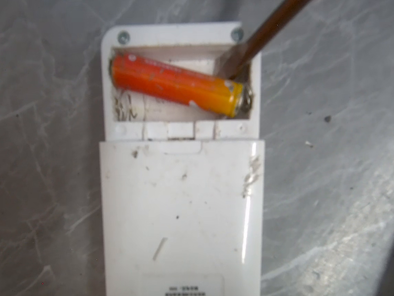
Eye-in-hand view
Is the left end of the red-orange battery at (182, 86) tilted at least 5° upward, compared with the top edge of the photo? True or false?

True.

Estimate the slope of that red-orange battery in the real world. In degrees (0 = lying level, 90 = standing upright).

3°.

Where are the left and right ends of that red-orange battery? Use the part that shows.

(110, 65) and (250, 106)

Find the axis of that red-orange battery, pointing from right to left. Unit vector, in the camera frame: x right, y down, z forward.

(-0.96, -0.27, 0.05)

